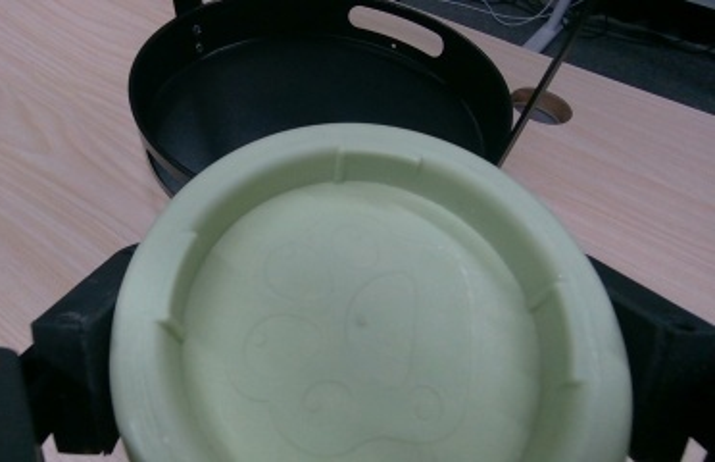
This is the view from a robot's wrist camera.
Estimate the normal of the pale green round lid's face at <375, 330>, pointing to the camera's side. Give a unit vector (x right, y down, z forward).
[0.11, -0.40, -0.91]
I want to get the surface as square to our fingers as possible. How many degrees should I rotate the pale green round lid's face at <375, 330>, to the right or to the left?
Turn it right by 1 degree.
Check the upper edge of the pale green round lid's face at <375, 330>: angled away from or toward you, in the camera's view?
Away.
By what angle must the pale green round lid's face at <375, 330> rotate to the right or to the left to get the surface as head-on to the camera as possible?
Turn it left by 9 degrees.
